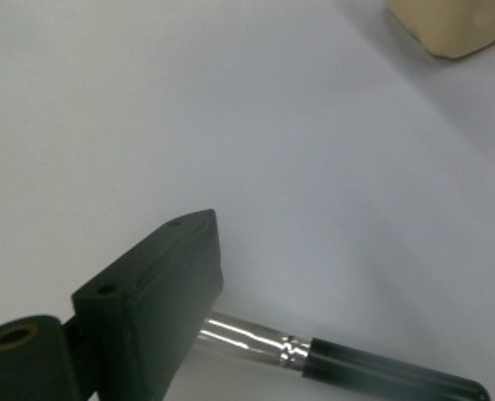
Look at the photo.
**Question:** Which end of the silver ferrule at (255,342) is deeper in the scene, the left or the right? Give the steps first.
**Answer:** Ends: left (202,326); right (306,357)
Axis, right to left (right, down, forward): (-0.91, -0.26, 0.32)
Result: Left.

